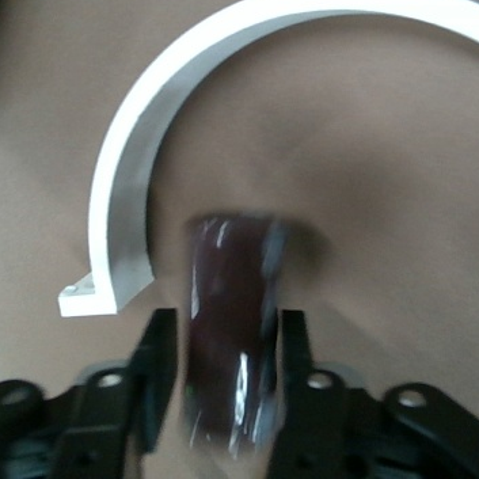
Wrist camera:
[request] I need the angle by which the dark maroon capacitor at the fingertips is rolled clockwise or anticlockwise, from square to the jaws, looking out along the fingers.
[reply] 3 deg clockwise
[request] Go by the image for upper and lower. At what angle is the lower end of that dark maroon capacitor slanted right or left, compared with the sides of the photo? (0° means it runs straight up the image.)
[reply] 2 deg left
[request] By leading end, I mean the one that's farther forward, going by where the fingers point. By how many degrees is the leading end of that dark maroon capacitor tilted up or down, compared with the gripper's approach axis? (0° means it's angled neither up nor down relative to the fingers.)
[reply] 75 deg up
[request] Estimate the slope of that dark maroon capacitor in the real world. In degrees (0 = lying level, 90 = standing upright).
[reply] 22 deg
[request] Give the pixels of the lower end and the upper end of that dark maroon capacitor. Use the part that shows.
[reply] 227,452 and 236,213
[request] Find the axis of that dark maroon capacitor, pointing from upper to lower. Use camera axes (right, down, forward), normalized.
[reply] [-0.03, 1.00, -0.02]
